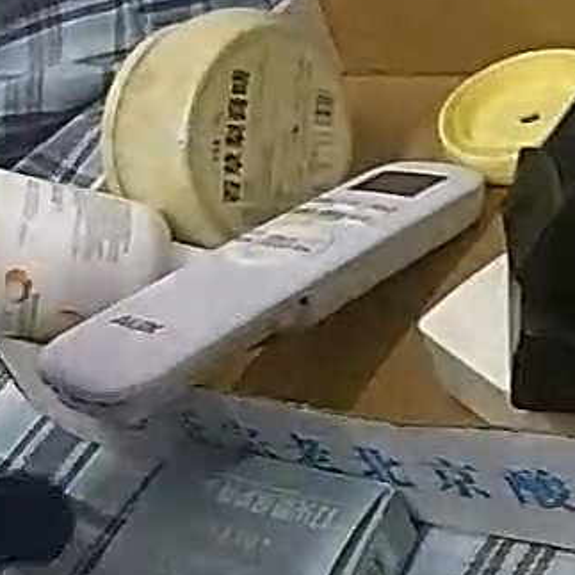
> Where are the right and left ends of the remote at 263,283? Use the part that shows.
480,171 and 55,404
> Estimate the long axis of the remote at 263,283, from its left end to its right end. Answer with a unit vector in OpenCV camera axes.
[0.69, -0.36, 0.62]
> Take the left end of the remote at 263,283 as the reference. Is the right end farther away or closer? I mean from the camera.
Farther away
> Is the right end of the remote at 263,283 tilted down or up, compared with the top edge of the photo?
Up
